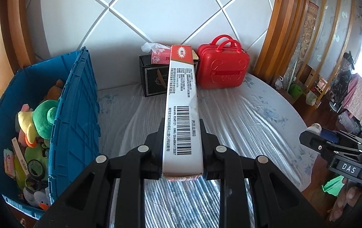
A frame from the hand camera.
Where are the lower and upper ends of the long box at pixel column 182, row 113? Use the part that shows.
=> column 182, row 180 and column 181, row 45
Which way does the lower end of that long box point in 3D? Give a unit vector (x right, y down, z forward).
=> [0.00, 0.84, -0.54]
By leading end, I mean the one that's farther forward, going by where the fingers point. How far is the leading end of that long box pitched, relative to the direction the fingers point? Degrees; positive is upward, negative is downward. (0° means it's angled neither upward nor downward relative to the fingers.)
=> 31
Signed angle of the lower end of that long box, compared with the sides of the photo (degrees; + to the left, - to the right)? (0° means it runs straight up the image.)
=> 0
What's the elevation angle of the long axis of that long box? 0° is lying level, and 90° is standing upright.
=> 7°.
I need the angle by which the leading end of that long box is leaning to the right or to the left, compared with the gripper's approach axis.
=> 0°.
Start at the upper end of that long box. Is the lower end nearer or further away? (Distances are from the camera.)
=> Nearer.
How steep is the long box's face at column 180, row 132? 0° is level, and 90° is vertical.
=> 9°.
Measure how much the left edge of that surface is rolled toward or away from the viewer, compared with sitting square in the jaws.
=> 2° away.
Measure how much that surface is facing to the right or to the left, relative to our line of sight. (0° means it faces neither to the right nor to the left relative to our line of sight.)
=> 1° left.
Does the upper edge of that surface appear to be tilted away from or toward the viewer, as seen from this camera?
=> Away.
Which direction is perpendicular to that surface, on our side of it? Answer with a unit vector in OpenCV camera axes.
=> [-0.01, -0.55, -0.84]
